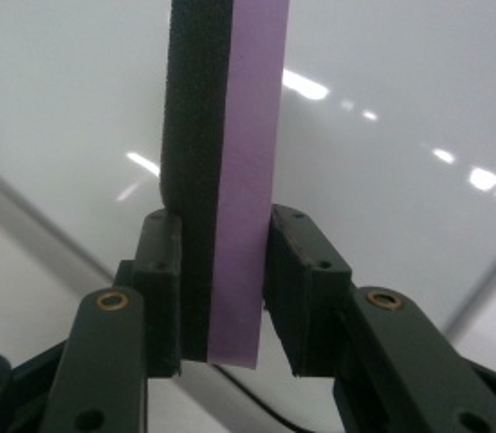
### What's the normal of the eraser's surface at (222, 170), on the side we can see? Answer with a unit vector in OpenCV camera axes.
(-0.09, 0.17, -0.98)

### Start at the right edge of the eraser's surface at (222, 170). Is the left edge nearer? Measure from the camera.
No

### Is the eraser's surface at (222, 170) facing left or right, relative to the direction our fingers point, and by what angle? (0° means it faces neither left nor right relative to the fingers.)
Left by 14 degrees

